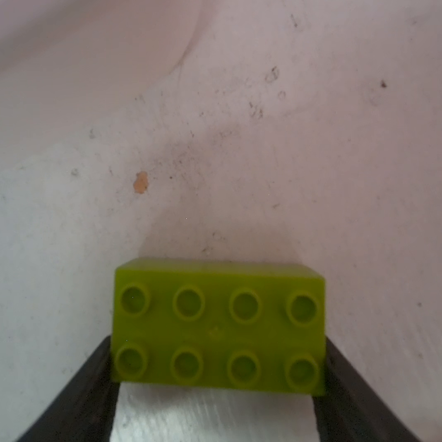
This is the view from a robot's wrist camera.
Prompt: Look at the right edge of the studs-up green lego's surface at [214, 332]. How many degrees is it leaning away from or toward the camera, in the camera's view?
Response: 2 degrees toward the camera

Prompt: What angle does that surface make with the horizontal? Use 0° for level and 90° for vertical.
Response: 0 degrees

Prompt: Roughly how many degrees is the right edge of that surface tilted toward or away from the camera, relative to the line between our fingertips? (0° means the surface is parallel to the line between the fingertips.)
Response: 3 degrees toward the camera

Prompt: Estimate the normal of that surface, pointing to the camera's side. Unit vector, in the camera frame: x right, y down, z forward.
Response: (-0.01, 0.03, -1.00)

